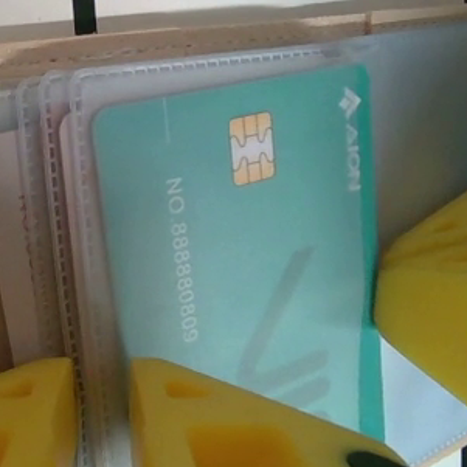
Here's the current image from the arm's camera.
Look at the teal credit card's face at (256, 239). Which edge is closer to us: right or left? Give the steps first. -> Normal (right, down, forward): x=0.61, y=0.20, z=-0.77
Result: The left edge
